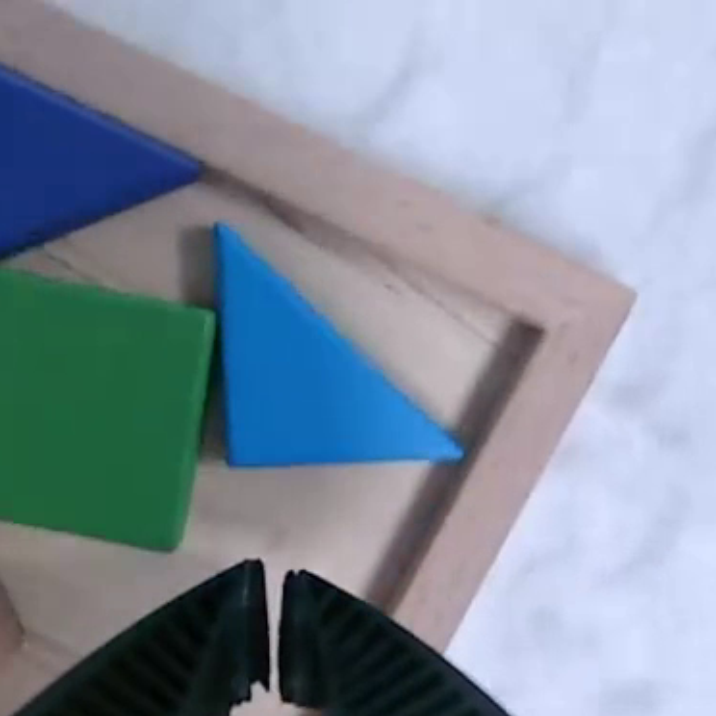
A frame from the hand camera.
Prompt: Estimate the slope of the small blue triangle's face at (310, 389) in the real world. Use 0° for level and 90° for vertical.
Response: 5 deg

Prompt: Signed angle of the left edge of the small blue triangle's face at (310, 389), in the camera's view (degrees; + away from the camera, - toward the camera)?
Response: 0

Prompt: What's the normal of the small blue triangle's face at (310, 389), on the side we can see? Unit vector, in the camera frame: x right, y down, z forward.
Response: (0.06, -0.02, -1.00)

